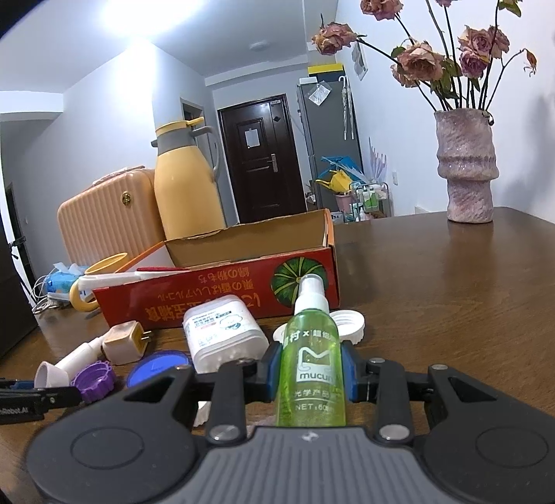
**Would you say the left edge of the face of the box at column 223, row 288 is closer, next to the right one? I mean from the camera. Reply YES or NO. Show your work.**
Normal (right, down, forward): x=-0.12, y=0.36, z=-0.92
Result: NO

